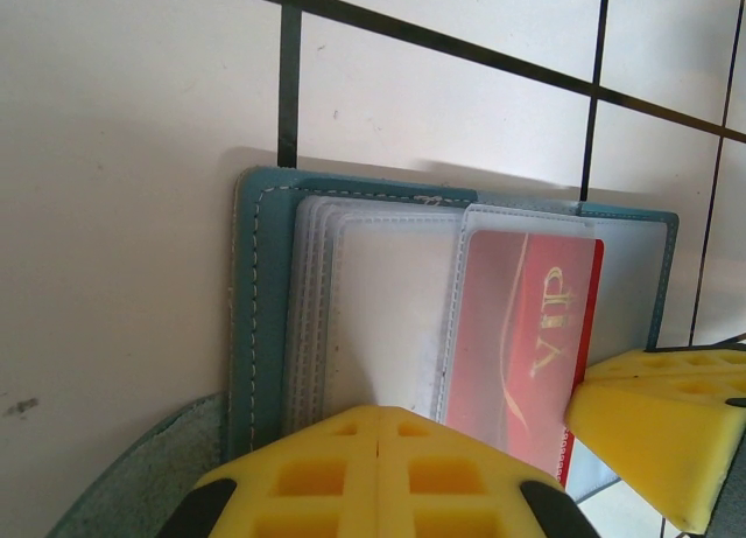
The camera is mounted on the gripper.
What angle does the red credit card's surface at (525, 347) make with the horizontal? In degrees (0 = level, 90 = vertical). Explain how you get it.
Normal (right, down, forward): [0.57, 0.17, -0.80]
Up: [0.57, 0.16, -0.81]
Result: 1°
